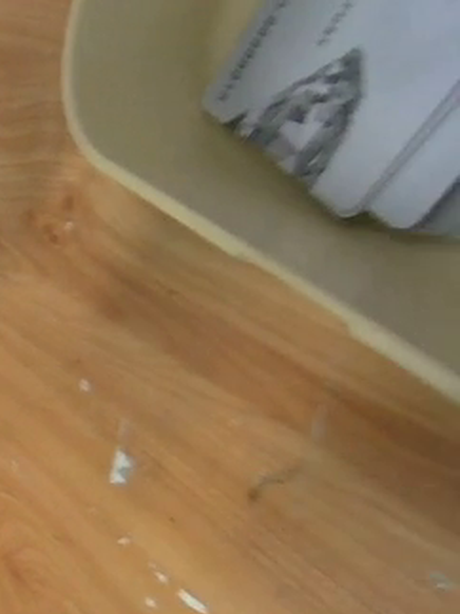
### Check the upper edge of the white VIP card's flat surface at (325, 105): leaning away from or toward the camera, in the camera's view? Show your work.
Normal (right, down, forward): x=-0.72, y=-0.14, z=-0.68
Result: away from the camera

